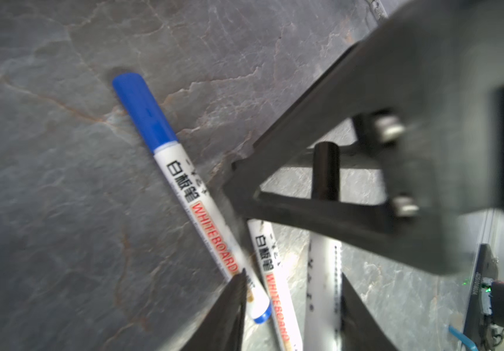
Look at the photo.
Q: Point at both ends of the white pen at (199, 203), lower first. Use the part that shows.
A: (269, 317) and (121, 74)
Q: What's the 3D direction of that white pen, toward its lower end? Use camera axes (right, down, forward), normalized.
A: x=0.50, y=0.86, z=0.09
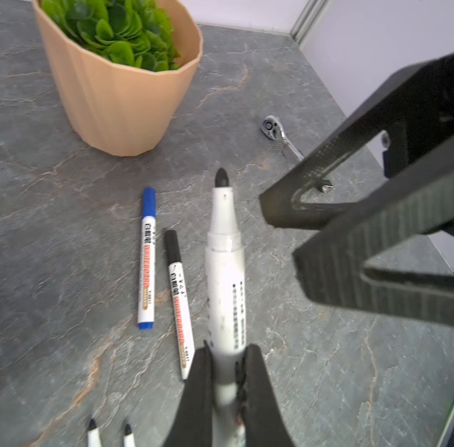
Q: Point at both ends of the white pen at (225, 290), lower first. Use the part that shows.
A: (228, 446) and (223, 168)
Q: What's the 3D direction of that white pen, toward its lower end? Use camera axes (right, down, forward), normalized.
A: x=0.02, y=1.00, z=-0.03
